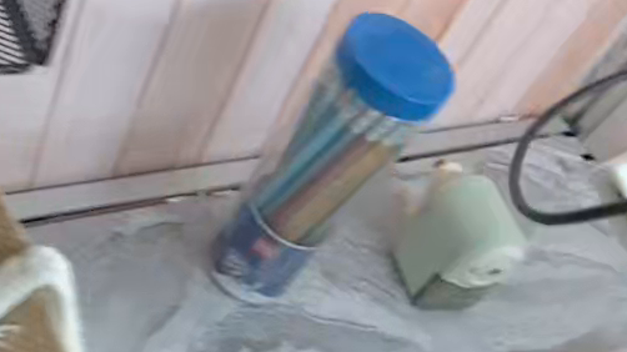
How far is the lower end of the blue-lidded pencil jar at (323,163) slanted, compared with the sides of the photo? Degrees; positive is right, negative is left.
-36
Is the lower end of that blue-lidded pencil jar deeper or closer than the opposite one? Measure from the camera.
deeper
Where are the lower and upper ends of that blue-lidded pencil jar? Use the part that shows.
(231,291) and (419,30)
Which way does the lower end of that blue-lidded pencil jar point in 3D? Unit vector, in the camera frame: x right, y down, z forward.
x=-0.46, y=0.62, z=0.63
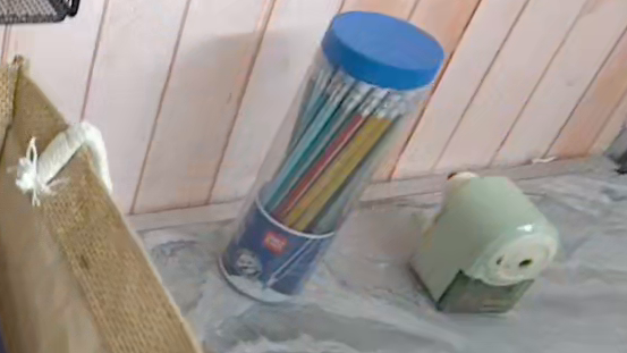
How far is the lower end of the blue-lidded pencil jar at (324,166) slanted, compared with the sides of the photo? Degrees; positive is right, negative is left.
-30
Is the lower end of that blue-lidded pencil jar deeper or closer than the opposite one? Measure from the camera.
deeper
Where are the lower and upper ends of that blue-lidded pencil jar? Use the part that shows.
(249,296) and (407,21)
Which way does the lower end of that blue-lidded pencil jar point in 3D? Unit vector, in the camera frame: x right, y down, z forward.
x=-0.40, y=0.75, z=0.53
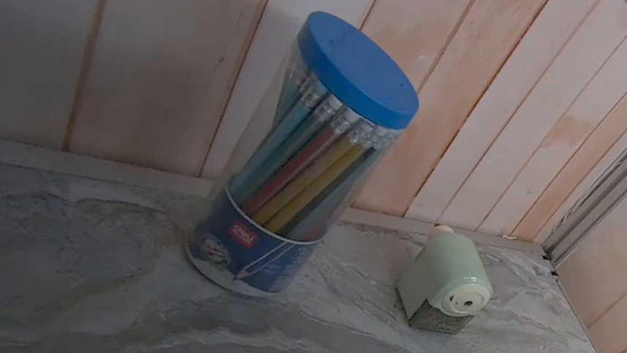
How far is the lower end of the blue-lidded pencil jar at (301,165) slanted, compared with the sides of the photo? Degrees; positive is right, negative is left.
-31
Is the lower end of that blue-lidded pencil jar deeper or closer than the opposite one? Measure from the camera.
deeper
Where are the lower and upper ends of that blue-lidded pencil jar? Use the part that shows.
(228,288) and (375,43)
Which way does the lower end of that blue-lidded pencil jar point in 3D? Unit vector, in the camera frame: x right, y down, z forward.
x=-0.44, y=0.68, z=0.58
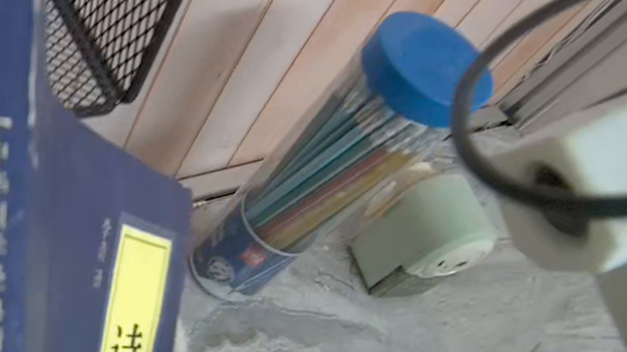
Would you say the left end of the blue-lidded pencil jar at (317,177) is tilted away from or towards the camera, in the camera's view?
away
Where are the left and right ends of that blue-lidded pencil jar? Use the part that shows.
(205,287) and (462,35)
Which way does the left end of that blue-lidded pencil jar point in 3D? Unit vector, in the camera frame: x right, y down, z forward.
x=-0.57, y=0.58, z=0.57
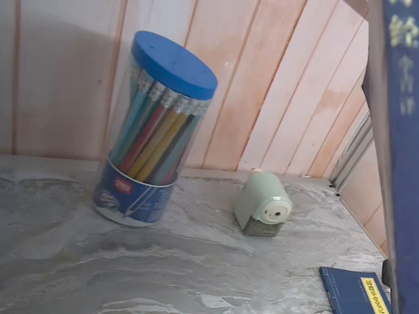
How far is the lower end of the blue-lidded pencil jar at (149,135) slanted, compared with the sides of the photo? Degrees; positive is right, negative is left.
-17
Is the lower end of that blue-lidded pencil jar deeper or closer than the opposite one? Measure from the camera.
deeper
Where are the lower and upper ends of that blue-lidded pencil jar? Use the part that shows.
(122,224) and (177,43)
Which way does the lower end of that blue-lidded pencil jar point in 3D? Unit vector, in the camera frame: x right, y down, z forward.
x=-0.36, y=0.76, z=0.55
